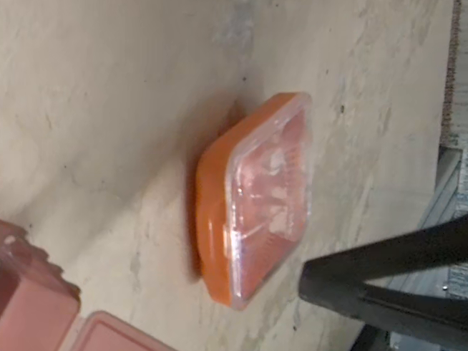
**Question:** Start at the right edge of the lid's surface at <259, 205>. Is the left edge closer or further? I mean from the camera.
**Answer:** closer

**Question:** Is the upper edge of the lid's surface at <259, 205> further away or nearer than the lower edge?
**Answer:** nearer

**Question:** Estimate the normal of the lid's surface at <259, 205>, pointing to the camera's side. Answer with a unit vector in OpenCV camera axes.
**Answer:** (0.89, 0.10, -0.45)

